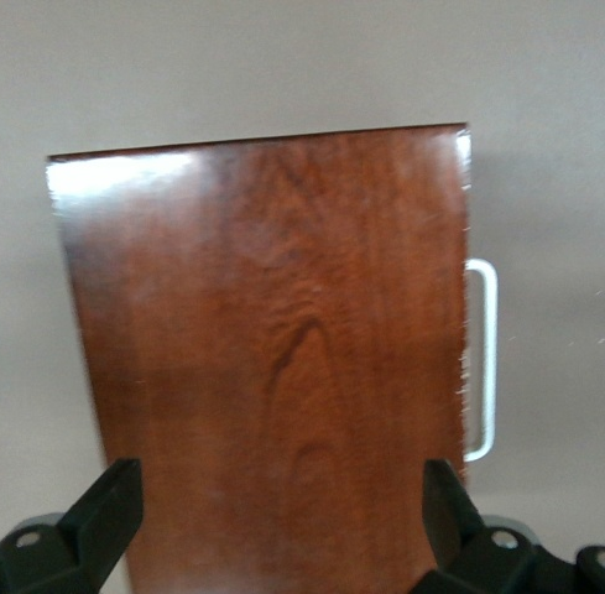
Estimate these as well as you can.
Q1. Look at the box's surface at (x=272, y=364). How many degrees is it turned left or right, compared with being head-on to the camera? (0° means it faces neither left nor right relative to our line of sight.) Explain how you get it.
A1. Normal (right, down, forward): x=-0.06, y=0.22, z=-0.97
Result: left by 7°

